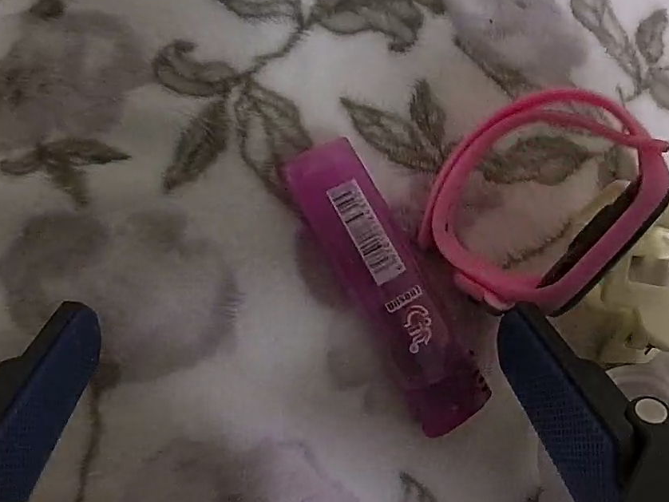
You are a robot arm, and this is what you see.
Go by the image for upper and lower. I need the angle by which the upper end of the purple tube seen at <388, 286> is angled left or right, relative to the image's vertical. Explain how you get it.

Ends: upper <313, 147>; lower <461, 424>
Result: left by 28°

